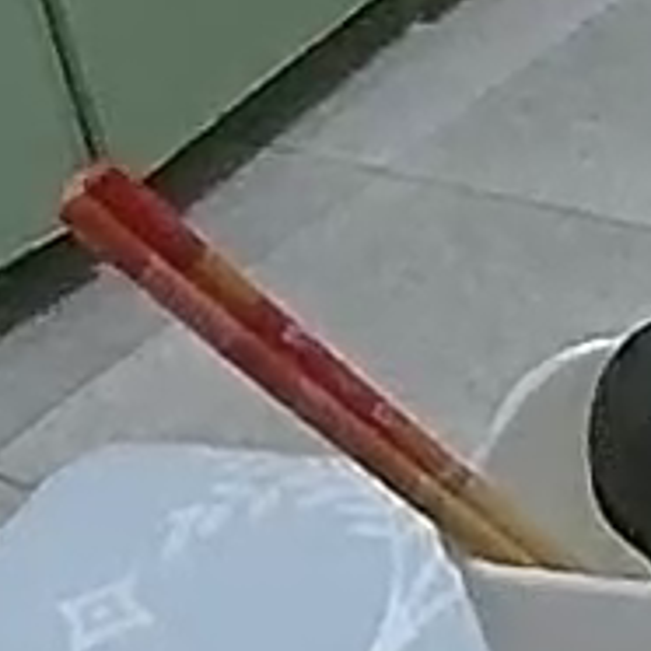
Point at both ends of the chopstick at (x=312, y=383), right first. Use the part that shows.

(x=554, y=582) and (x=75, y=179)

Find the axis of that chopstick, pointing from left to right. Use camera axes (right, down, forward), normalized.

(0.67, 0.58, 0.47)

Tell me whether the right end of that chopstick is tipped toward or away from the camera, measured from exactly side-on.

Away

